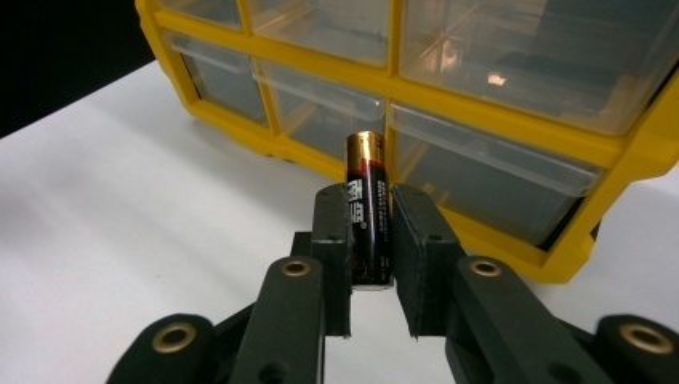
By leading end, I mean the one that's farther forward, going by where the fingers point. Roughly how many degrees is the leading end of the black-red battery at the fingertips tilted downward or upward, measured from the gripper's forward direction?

52 deg up.

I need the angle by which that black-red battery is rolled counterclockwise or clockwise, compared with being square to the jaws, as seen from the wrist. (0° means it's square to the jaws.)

2 deg CCW.

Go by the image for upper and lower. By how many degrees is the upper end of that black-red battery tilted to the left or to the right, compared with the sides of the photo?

4 deg left.

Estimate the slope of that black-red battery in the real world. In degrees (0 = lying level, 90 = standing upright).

21 deg.

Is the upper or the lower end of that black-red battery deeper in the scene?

Upper.

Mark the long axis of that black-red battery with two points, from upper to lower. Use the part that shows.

(364, 131) and (373, 287)

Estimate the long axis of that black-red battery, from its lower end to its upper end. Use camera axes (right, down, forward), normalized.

(-0.03, -0.94, 0.34)

